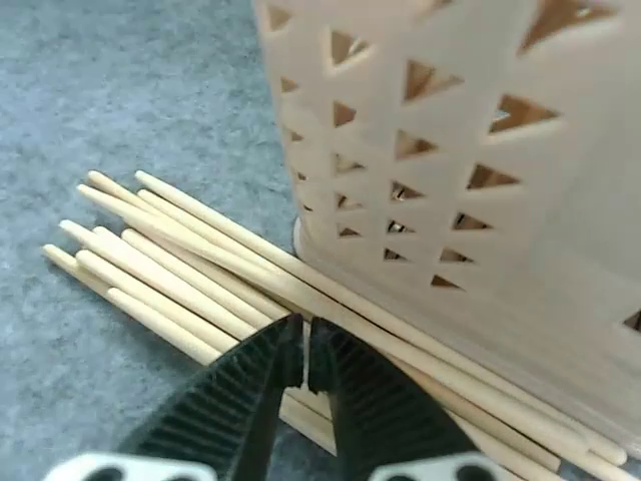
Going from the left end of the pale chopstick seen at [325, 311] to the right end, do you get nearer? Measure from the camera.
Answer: yes
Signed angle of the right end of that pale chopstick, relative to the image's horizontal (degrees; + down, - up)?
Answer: 27
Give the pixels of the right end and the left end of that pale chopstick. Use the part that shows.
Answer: [588, 445] and [80, 185]
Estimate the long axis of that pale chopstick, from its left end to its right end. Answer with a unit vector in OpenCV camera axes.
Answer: [0.87, 0.41, -0.27]
